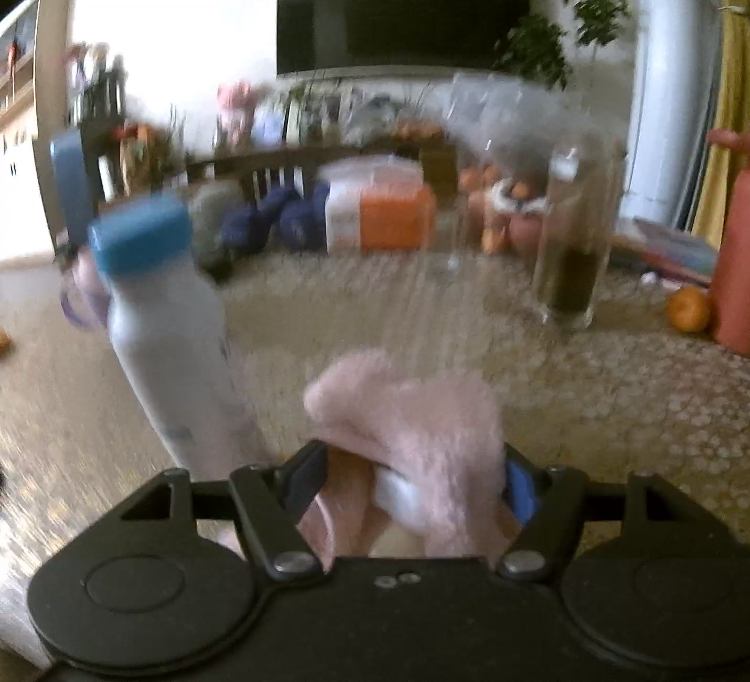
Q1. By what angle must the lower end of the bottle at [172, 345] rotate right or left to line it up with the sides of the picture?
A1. turn it 18° left

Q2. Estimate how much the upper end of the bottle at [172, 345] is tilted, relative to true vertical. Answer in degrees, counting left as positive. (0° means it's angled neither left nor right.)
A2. -2

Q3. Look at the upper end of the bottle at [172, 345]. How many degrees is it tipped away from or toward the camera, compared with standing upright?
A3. 6° away

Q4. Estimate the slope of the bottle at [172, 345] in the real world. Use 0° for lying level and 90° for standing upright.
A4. 83°

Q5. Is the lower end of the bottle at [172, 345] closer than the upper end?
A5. nope

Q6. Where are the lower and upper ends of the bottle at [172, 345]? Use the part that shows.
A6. [228, 484] and [137, 201]

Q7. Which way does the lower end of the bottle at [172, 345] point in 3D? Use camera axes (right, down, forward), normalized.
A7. x=0.07, y=0.88, z=0.48

